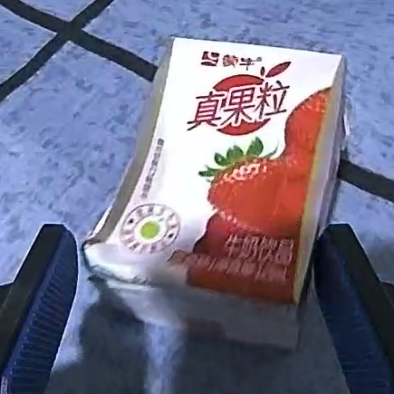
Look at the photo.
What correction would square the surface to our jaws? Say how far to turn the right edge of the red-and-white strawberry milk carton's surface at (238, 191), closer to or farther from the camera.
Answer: turn it farther from the camera by 11°
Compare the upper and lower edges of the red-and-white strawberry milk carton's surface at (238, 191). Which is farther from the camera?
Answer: the upper edge
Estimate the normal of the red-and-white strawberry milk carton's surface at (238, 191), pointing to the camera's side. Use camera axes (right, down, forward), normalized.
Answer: x=-0.18, y=-0.48, z=-0.86
